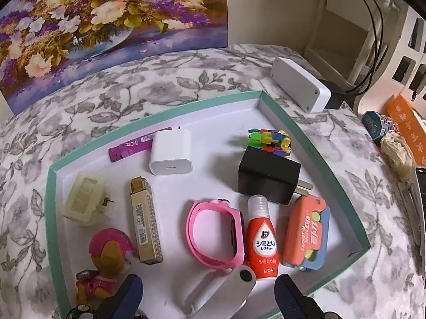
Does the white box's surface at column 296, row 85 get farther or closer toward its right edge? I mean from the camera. closer
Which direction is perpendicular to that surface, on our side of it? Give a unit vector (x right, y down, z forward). x=-0.92, y=0.21, z=-0.33
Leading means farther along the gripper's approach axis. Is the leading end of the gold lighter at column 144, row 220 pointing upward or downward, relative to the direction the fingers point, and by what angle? upward by 57°
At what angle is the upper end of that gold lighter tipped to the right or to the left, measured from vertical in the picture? to the left by 9°
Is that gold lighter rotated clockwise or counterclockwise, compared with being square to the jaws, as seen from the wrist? counterclockwise
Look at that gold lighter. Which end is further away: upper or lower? the upper end
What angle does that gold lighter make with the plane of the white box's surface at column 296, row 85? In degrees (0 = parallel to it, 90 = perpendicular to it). 6°
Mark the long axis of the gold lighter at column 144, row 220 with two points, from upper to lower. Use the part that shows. column 139, row 176 and column 152, row 264
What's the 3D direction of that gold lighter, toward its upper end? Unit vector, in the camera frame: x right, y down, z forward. x=-0.27, y=-0.78, z=0.57
